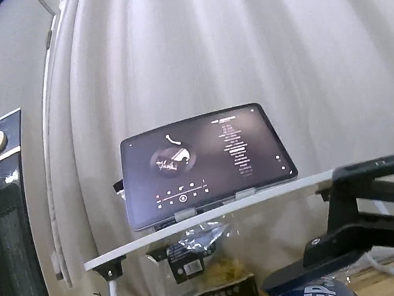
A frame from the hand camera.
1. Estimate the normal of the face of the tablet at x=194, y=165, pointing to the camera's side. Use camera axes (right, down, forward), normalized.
x=-0.12, y=-0.68, z=-0.72
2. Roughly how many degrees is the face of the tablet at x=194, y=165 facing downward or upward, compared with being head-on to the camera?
Upward by 40 degrees.
